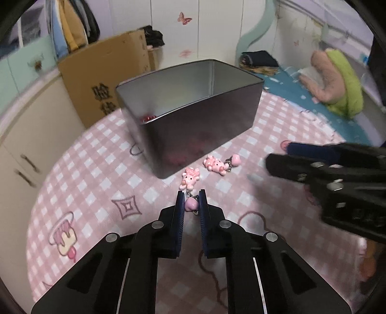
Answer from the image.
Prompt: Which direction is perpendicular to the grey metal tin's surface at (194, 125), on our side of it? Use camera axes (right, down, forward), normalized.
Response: x=0.58, y=0.62, z=-0.52

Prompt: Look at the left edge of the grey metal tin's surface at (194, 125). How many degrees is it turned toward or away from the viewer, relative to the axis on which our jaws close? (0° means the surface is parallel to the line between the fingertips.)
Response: toward the viewer by 35 degrees

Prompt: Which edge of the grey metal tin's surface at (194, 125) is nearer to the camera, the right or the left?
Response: the left edge

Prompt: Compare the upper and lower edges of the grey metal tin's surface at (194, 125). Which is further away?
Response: the lower edge

